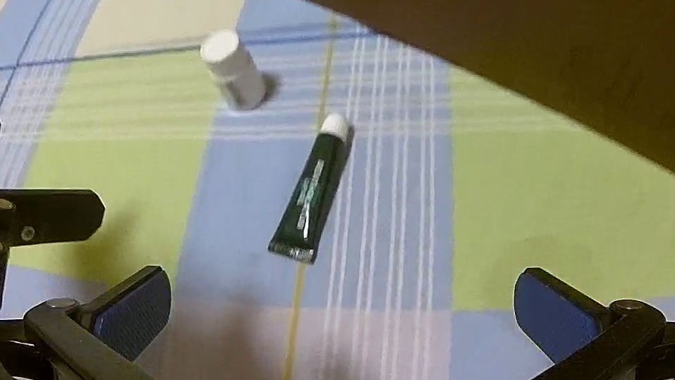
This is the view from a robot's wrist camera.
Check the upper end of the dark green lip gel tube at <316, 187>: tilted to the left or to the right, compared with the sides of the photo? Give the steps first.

Ends: upper <343, 116>; lower <288, 259>
Result: Right.

